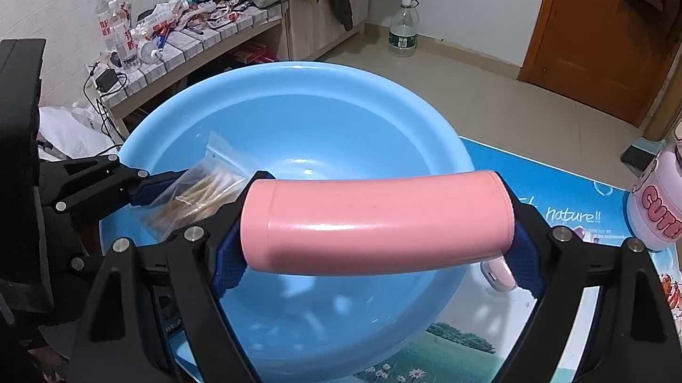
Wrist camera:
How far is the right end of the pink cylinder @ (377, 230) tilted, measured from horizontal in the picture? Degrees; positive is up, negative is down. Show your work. Ends: right (512, 211); left (240, 228)
Result: 4
